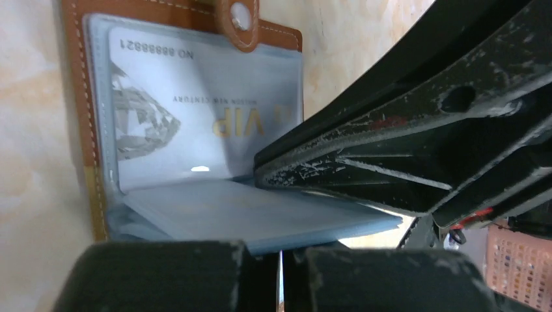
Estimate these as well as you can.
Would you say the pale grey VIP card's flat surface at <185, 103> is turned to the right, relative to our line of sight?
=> Yes.
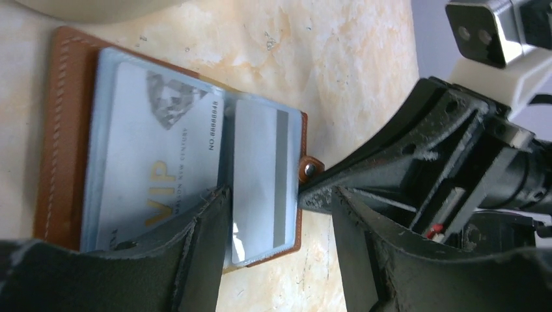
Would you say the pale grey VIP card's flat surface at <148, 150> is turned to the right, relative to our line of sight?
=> Yes.
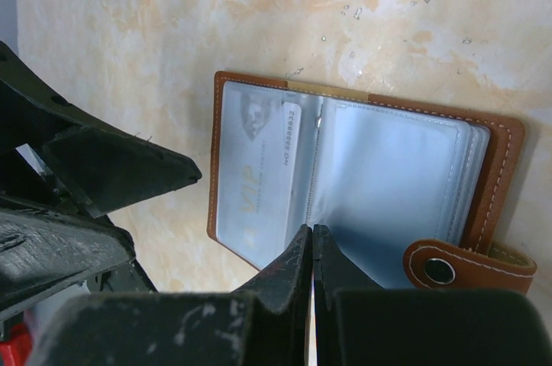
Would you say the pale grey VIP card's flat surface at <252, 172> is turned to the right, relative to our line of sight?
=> No.
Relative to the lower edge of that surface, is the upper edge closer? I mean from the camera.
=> Yes.
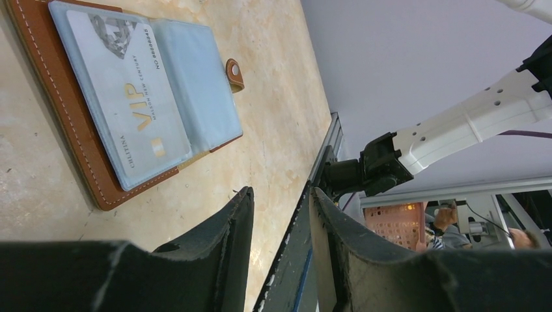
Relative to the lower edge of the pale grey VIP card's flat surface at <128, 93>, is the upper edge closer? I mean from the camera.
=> No.
